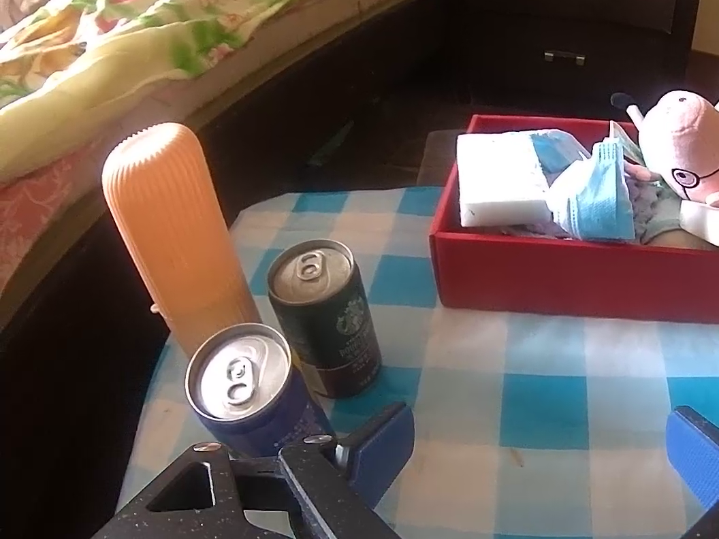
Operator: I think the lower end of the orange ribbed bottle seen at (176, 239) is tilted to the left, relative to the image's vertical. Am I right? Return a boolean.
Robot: false
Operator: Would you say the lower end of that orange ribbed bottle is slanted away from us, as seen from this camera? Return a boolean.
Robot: true
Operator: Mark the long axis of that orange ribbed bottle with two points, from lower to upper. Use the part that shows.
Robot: (225, 342) and (137, 133)
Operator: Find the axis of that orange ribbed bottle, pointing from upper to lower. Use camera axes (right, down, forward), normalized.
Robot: (0.19, 0.76, 0.62)
